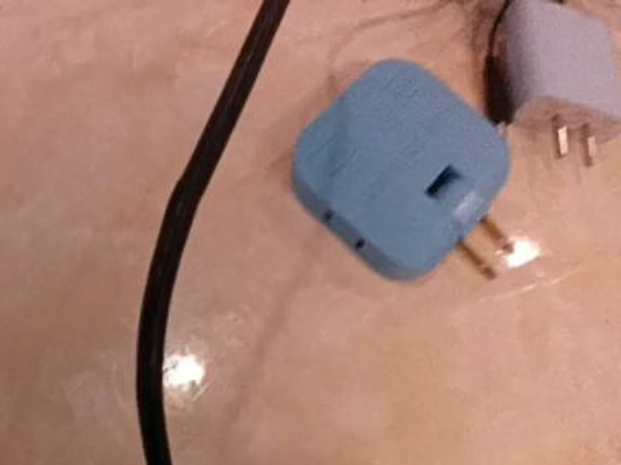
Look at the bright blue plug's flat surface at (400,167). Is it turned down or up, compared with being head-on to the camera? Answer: up
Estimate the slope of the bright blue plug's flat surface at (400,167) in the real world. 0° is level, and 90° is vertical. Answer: 2°
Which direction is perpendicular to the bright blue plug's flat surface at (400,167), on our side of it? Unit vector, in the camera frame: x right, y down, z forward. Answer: x=0.15, y=-0.33, z=-0.93
